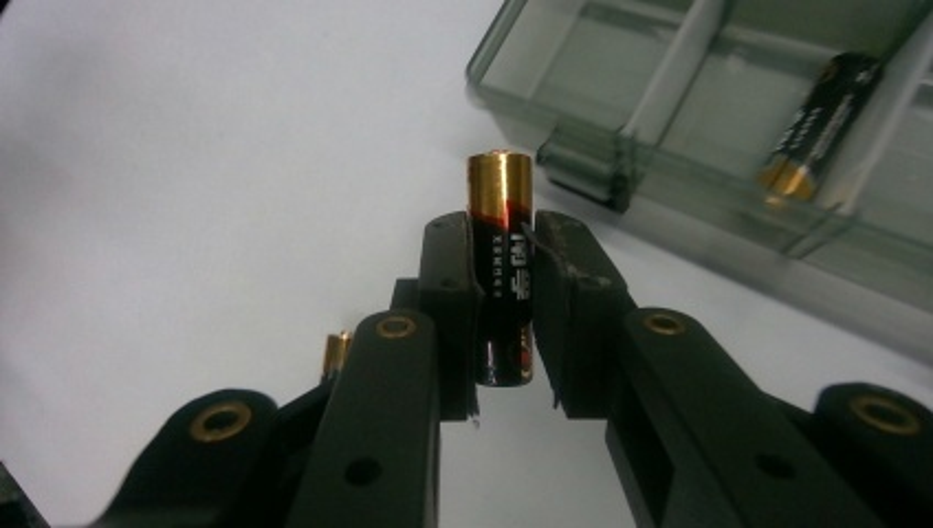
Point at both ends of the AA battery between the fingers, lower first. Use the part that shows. [507, 386] and [498, 152]
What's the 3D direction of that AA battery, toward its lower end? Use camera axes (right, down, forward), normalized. (0.04, 1.00, 0.02)
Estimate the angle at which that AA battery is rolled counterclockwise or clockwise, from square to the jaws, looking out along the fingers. Counterclockwise by 3 degrees
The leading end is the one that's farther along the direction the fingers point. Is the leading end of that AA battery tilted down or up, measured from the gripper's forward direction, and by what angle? Up by 73 degrees
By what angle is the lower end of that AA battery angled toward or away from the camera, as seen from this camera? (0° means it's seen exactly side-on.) Away by 2 degrees
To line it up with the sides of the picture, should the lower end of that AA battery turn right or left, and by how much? Turn it left by 2 degrees
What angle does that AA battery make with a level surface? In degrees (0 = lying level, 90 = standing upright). 13 degrees
